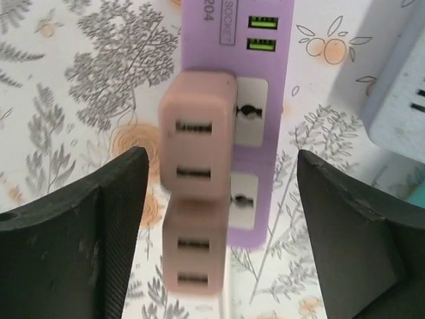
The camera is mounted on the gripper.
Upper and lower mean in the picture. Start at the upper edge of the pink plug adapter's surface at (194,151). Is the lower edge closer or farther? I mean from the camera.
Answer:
Farther.
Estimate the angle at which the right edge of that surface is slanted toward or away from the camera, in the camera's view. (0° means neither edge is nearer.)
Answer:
8° toward.
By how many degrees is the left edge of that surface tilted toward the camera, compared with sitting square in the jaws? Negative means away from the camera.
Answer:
-3
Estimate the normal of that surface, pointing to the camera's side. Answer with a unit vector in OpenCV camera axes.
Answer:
(-0.08, 0.45, -0.89)
